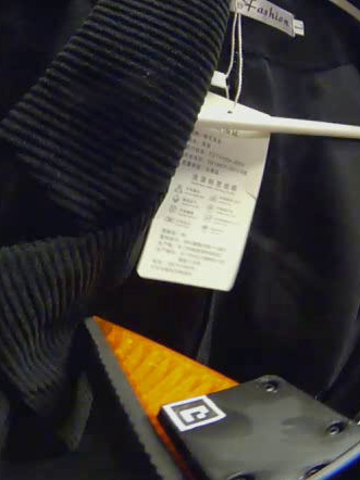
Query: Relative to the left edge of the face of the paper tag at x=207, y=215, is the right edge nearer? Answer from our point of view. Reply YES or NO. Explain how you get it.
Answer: Normal (right, down, forward): [0.41, 0.19, -0.89]
Result: NO
